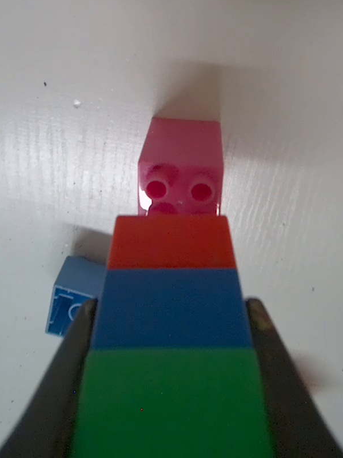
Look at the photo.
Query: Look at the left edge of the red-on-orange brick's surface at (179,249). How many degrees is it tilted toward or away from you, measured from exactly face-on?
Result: 1 degree toward.
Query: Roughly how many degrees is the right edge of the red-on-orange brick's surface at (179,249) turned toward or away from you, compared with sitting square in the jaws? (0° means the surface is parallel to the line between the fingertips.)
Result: 1 degree toward.
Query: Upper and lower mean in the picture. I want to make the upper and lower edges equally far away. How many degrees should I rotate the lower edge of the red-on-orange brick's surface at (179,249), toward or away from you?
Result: Turn it 43 degrees away from me.
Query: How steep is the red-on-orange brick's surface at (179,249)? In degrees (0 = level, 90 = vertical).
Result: 83 degrees.
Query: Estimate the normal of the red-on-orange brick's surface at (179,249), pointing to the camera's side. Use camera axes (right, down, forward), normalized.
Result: [-0.01, -0.72, -0.70]
